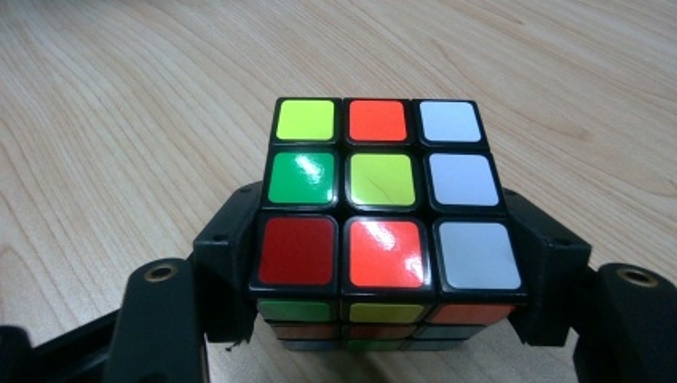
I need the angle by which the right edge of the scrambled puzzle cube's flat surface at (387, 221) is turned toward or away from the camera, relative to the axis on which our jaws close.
0°
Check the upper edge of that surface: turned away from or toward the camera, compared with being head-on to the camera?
Away from the camera
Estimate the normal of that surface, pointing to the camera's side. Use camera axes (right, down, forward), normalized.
[0.01, -0.47, -0.88]
